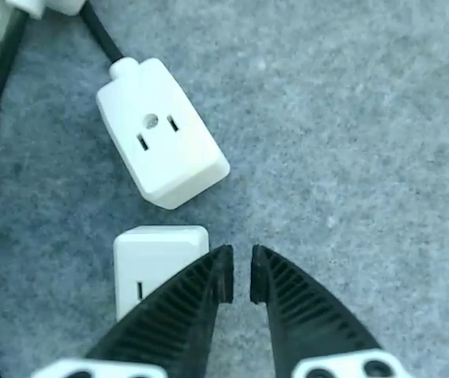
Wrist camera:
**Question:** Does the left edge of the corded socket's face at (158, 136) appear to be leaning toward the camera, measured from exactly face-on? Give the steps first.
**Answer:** Normal (right, down, forward): x=-0.18, y=-0.16, z=-0.97
Result: Nope

